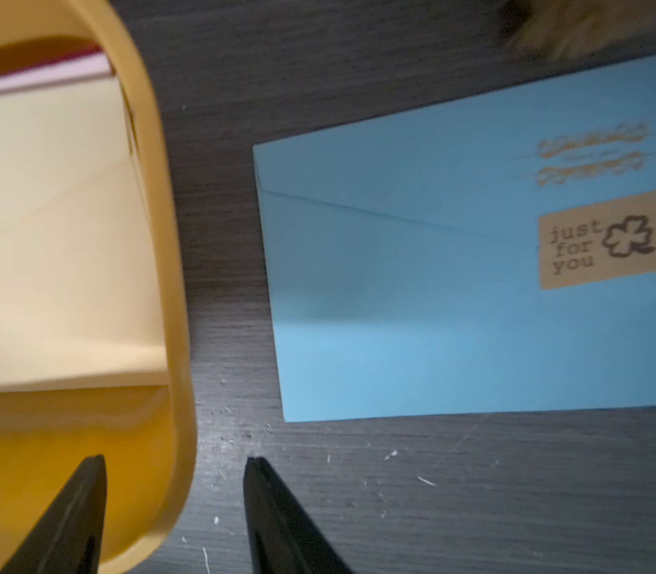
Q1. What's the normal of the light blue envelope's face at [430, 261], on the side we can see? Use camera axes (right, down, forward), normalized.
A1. (0.23, 0.18, -0.96)

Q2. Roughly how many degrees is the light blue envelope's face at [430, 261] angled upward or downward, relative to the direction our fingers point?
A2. 16° upward.

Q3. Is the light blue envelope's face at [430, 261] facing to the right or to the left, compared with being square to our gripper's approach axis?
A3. To the left.

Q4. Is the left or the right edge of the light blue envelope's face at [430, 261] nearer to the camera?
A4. The left edge.

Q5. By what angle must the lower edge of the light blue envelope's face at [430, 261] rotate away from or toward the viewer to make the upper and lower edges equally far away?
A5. Turn it 8° toward the viewer.

